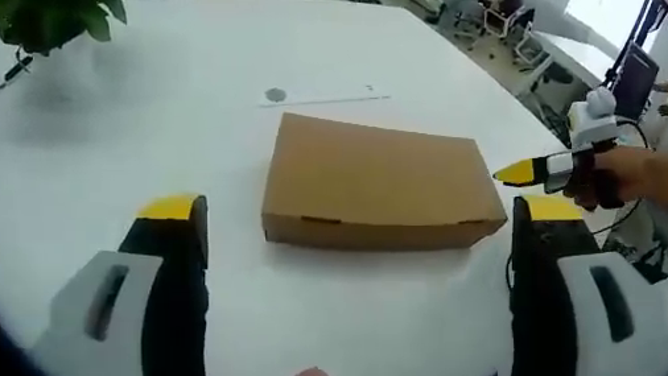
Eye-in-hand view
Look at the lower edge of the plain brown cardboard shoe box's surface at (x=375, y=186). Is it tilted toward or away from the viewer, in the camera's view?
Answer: toward
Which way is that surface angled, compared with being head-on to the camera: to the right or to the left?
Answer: right
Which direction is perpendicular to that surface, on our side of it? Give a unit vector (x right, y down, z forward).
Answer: (0.18, -0.55, -0.82)
